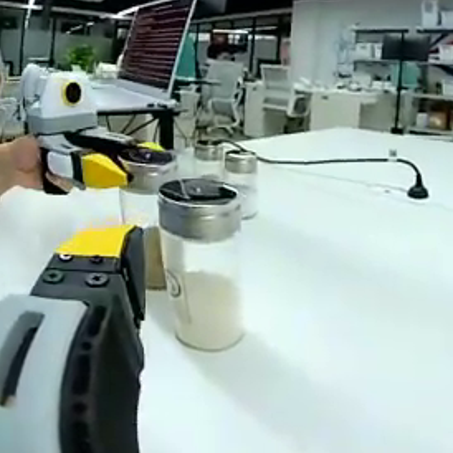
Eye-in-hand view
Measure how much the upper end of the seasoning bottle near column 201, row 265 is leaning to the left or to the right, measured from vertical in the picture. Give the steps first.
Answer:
Ends: upper column 198, row 179; lower column 210, row 349
Result: left by 4°
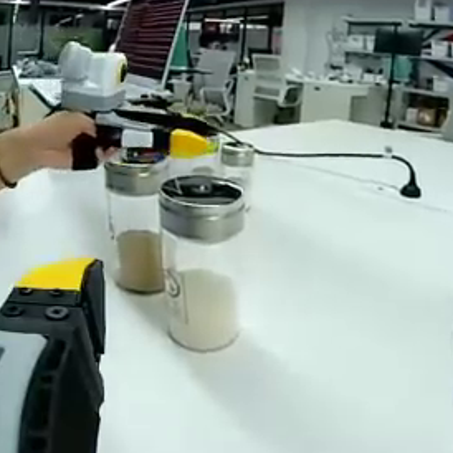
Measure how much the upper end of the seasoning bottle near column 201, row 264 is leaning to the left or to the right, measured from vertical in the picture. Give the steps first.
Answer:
Ends: upper column 206, row 176; lower column 200, row 351
Result: right by 2°
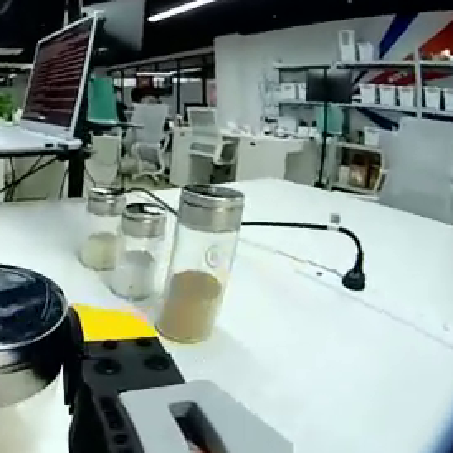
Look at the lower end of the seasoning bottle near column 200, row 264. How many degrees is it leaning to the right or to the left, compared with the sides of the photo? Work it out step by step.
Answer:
Ends: lower column 181, row 341; upper column 212, row 185
Result: left by 11°
